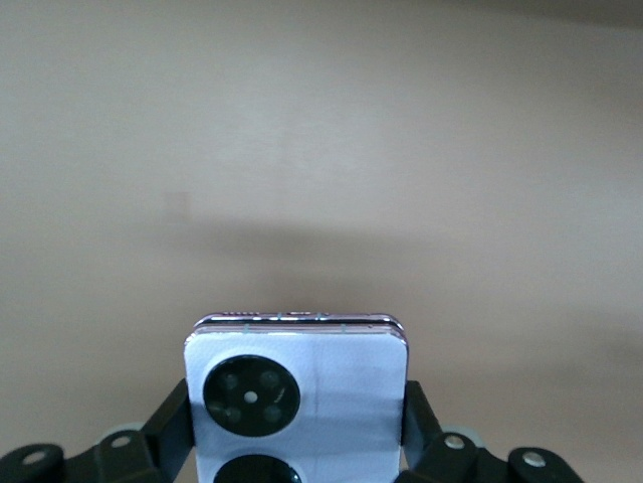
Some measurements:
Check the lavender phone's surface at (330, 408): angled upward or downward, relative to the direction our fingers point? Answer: down
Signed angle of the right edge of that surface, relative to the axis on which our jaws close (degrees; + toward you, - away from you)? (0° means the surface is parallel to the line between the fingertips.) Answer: -3
